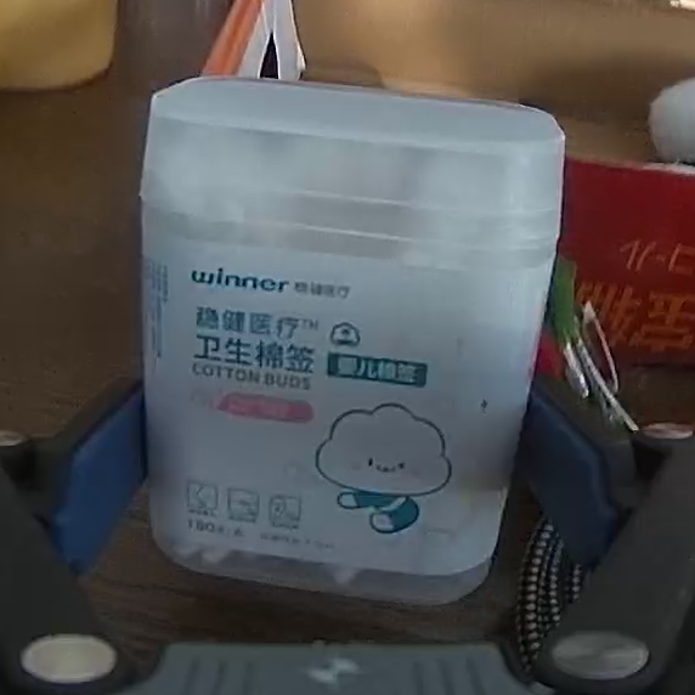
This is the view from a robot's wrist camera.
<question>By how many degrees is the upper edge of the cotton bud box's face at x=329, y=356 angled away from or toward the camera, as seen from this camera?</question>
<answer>toward by 25 degrees</answer>
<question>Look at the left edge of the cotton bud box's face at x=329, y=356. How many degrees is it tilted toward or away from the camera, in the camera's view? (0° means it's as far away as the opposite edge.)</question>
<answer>away by 8 degrees</answer>
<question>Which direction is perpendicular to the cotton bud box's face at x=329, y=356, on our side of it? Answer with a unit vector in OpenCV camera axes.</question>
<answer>[-0.11, 0.40, -0.91]</answer>
